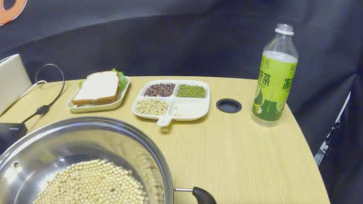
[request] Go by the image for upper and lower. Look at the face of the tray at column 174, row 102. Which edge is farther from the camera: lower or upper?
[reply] The upper edge
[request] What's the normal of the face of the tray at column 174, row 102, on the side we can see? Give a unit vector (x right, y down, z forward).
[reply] x=-0.04, y=-0.83, z=-0.56
